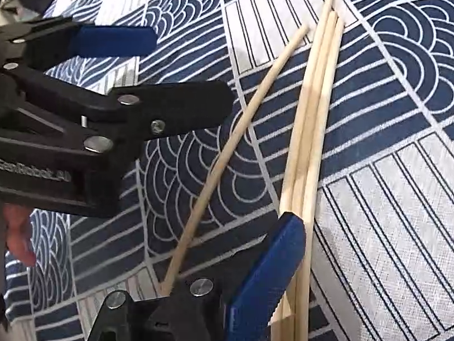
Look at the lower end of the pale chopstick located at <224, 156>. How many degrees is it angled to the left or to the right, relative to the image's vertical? 28° left.
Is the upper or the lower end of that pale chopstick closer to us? Lower.
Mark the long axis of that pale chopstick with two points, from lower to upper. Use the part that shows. <164, 296> and <306, 25>
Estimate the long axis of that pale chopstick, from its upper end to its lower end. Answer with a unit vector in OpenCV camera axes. [-0.48, 0.87, -0.12]
